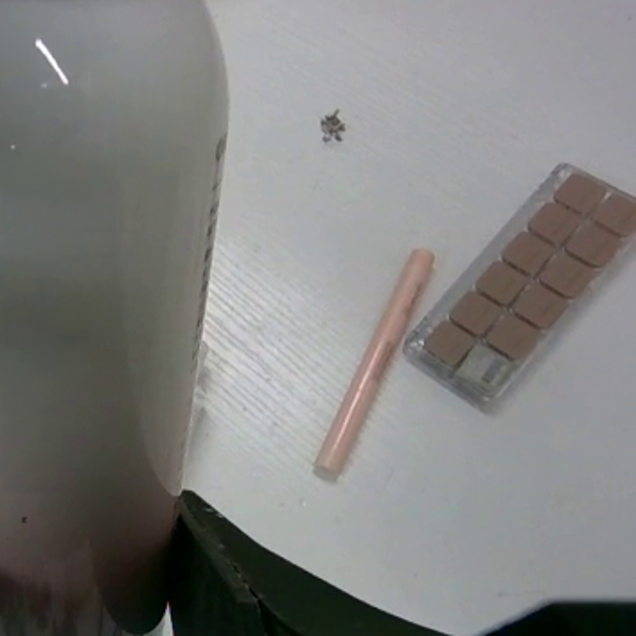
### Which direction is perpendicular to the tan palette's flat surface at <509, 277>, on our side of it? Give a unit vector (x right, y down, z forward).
x=0.07, y=-0.39, z=-0.92

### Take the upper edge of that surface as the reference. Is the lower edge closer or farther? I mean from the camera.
closer

